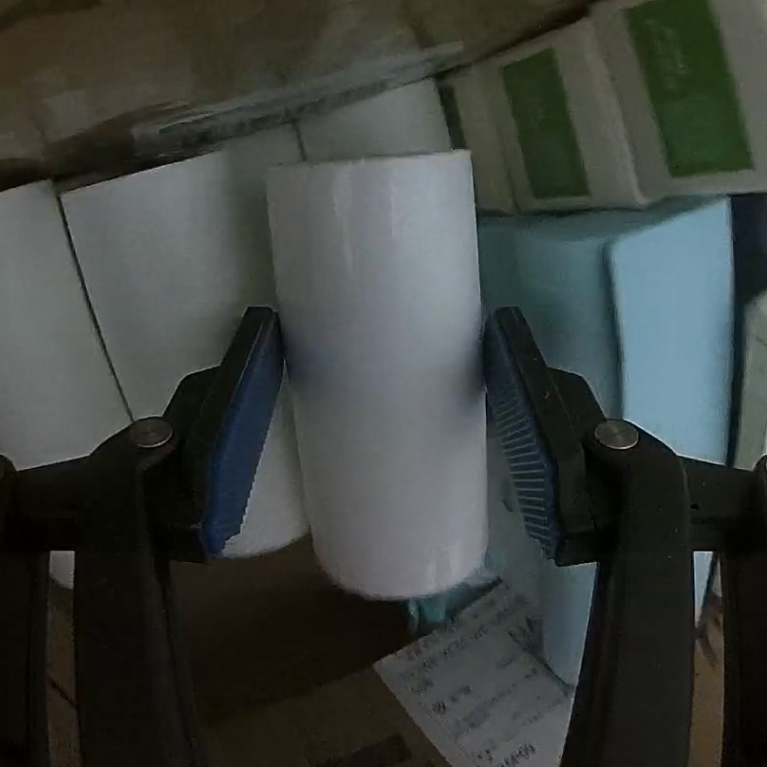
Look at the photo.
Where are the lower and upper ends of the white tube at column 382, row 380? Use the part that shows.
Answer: column 404, row 598 and column 362, row 158
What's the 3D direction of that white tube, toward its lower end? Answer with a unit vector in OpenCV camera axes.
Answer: (0.08, 0.91, 0.40)
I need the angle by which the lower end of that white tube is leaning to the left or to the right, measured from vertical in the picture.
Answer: 5 degrees right.
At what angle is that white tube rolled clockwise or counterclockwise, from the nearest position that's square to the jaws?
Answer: 5 degrees CCW.
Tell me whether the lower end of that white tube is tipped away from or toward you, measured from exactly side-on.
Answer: Away.
